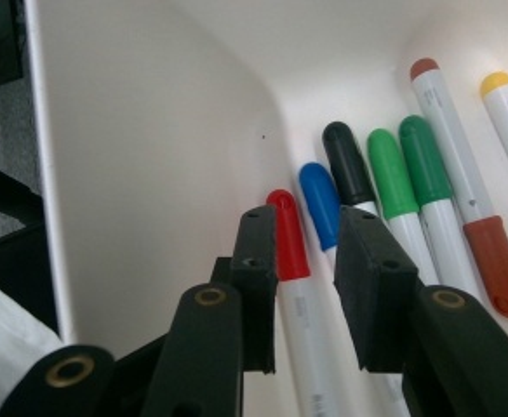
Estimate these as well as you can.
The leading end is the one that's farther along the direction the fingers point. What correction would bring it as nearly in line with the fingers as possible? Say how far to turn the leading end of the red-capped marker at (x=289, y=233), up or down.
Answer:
turn it down by 54°
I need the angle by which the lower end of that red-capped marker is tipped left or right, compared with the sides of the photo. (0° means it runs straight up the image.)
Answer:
right by 7°
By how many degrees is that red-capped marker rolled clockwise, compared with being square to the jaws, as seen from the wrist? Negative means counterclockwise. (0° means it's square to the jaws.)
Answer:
-7
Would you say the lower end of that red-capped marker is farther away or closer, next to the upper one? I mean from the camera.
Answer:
closer
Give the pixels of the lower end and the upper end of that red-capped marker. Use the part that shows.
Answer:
(x=295, y=278) and (x=284, y=188)
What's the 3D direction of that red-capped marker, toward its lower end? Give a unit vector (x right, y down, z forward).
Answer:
[0.09, 0.94, -0.32]
